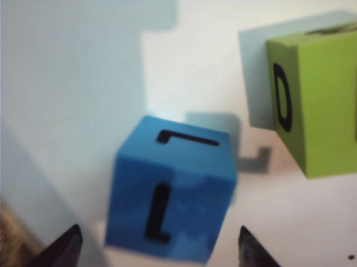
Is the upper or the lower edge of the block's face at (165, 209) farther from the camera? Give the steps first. Normal (right, down, forward): (-0.13, 0.33, -0.93)
Result: lower
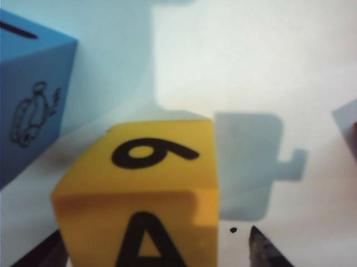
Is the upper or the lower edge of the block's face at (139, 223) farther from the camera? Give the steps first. Normal (right, down, forward): (-0.07, 0.42, -0.90)
Result: lower
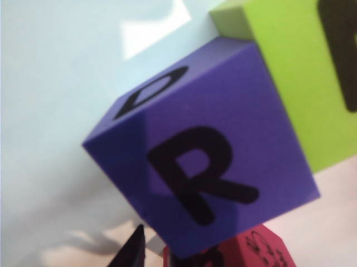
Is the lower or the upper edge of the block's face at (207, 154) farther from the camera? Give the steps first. Normal (right, down, forward): (0.03, 0.38, -0.92)
Result: lower
